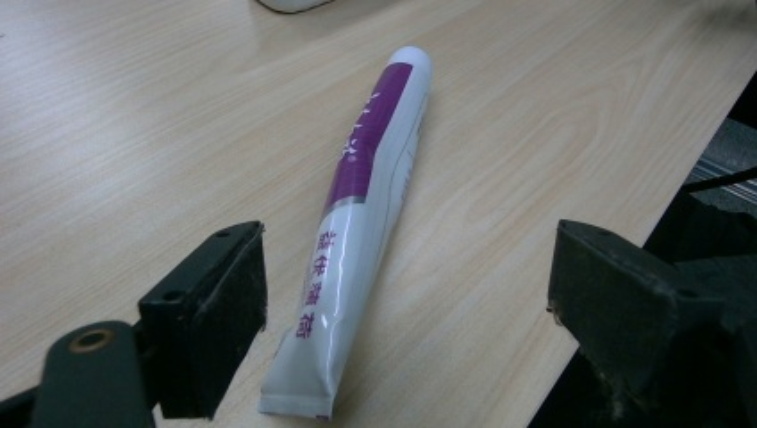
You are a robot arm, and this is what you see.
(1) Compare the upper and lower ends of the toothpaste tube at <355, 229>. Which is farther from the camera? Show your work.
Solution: Ends: upper <414, 47>; lower <292, 422>
Axis, lower to upper (right, down, forward): x=0.22, y=-0.76, z=0.61
Result: the upper end
